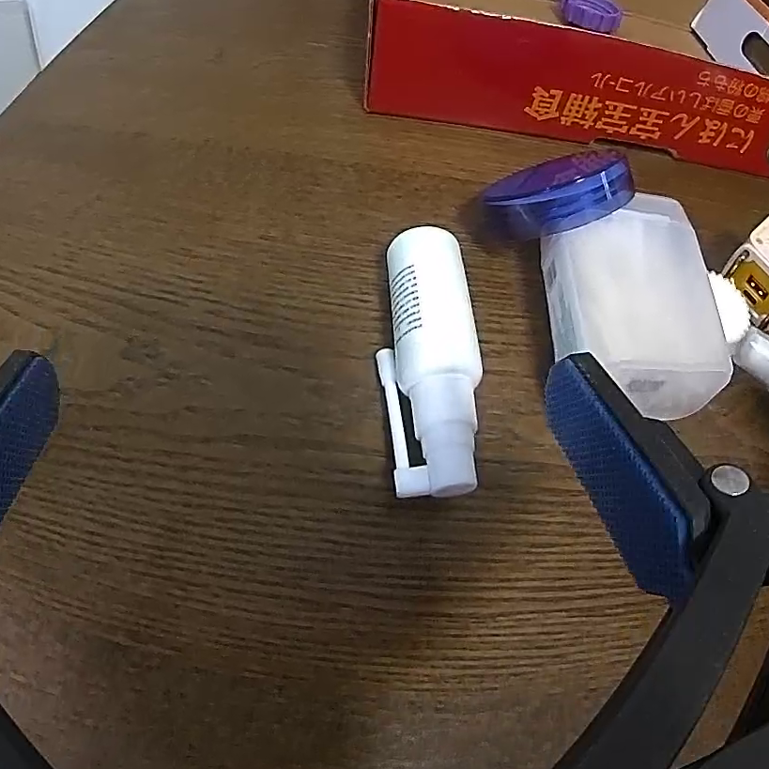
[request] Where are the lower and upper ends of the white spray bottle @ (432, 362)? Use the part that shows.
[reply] (436, 498) and (423, 226)
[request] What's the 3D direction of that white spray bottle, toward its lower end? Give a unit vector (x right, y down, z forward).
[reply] [0.01, 0.95, -0.31]
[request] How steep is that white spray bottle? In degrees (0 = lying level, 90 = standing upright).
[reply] 10 degrees
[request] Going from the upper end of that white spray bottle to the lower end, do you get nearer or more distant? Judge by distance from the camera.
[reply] nearer
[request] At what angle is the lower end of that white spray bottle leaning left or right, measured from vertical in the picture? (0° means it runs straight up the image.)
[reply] 3 degrees right
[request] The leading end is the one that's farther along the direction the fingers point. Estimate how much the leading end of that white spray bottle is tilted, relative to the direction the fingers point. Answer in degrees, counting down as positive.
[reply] -37
